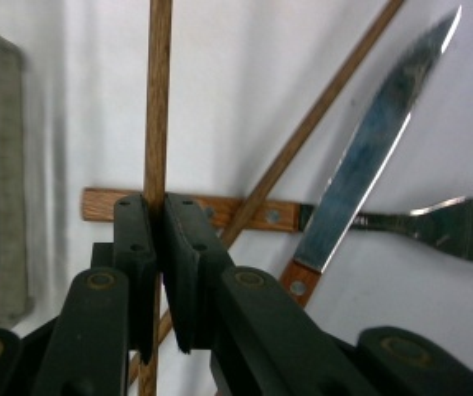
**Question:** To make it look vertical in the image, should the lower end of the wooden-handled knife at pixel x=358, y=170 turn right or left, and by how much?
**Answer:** turn it right by 28°

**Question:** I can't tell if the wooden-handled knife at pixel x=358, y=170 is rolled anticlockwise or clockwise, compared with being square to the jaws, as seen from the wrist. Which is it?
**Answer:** clockwise

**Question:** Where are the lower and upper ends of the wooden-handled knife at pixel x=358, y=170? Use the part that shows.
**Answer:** x=290, y=297 and x=447, y=7

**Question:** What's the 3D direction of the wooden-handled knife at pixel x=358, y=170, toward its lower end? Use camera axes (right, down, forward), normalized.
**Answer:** (-0.42, 0.91, 0.02)

